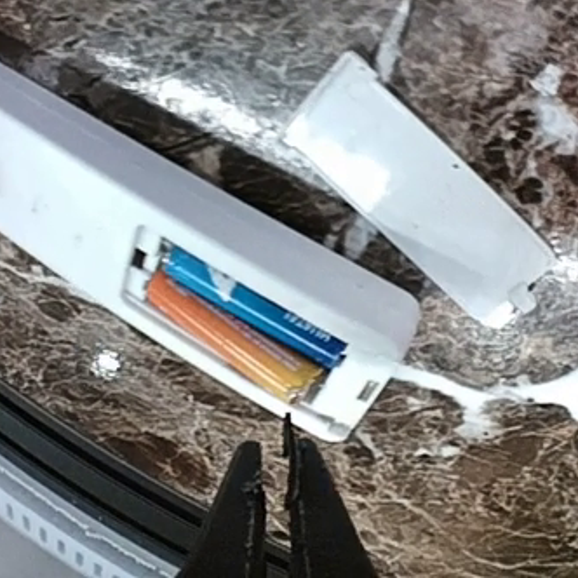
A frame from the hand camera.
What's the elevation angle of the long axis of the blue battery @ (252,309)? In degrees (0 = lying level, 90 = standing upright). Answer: 1°
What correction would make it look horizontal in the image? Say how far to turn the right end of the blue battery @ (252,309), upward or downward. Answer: turn it 29° upward
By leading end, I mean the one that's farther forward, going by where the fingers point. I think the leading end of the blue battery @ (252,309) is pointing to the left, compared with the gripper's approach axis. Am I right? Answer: yes
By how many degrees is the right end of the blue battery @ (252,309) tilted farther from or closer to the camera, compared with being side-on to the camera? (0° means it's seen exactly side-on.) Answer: 7° closer to the camera
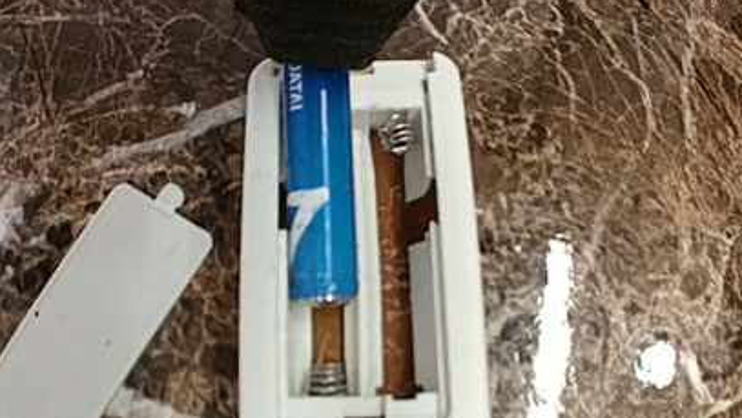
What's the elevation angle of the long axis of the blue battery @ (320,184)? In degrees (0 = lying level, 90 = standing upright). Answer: 15°
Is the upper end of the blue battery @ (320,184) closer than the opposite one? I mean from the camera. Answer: no
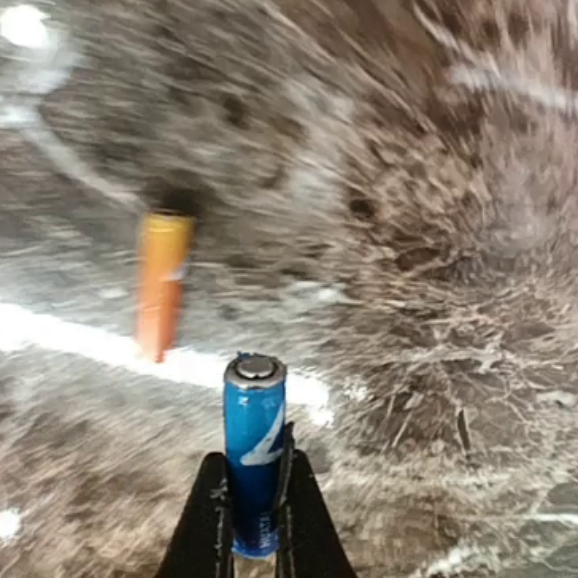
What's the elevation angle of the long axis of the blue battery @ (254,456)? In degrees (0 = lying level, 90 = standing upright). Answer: 3°
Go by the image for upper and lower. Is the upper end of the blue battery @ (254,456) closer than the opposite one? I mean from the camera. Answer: yes
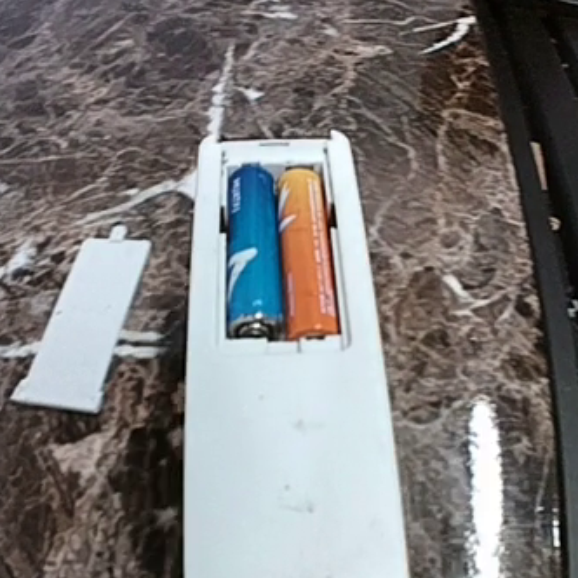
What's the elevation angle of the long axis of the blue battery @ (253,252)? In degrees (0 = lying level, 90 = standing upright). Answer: 2°
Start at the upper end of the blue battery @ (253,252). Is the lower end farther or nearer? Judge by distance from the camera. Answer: nearer
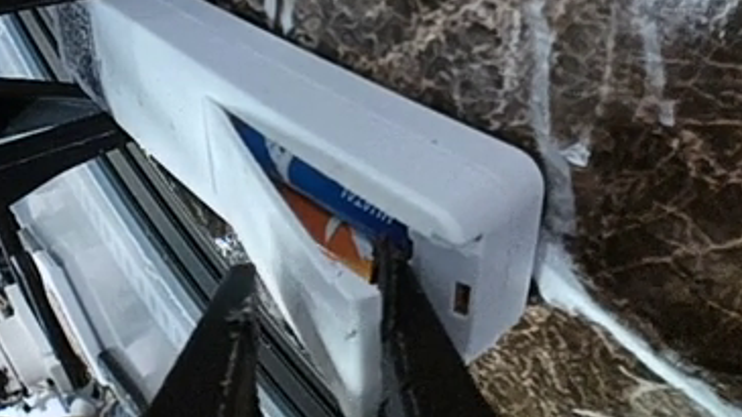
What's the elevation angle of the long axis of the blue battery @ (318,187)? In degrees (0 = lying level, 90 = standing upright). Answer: 2°
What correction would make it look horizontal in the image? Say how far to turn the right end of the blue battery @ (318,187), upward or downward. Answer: turn it 33° upward
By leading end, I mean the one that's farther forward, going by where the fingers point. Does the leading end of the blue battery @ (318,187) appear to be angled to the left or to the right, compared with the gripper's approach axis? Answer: to the left
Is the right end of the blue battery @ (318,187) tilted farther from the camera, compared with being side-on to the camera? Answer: no
